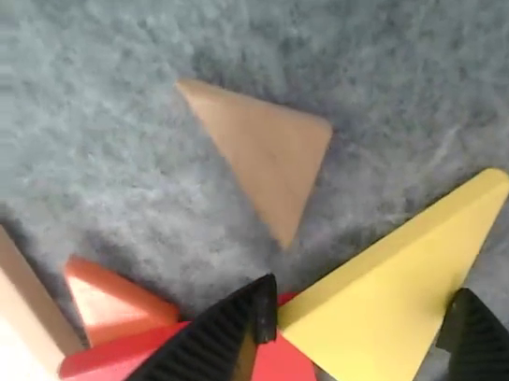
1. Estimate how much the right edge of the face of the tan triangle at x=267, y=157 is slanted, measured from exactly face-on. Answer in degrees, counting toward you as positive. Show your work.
Normal (right, down, forward): (-0.11, 0.45, -0.89)
Result: 5
